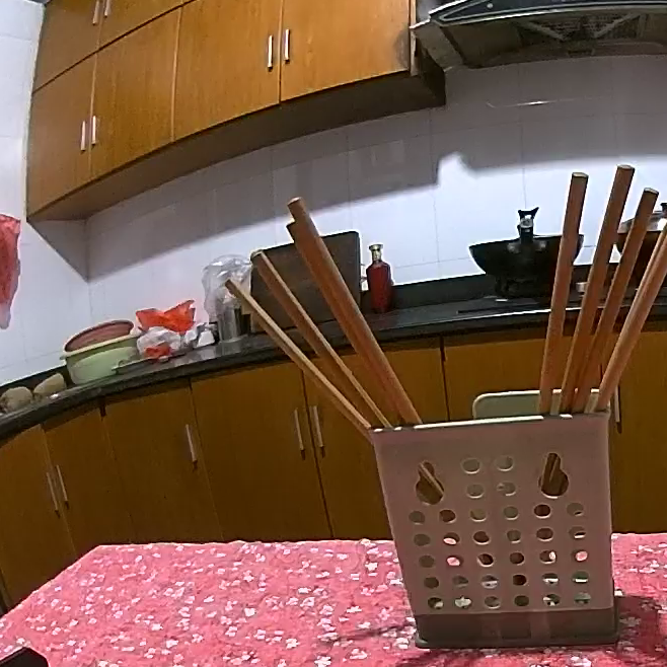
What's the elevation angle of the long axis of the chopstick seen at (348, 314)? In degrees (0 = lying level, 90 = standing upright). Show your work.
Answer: Ends: lower (414, 426); upper (287, 202)
Axis, upper to lower (right, down, forward): (0.51, 0.83, 0.23)
Up: (-0.14, -0.99, -0.05)
Result: 65°
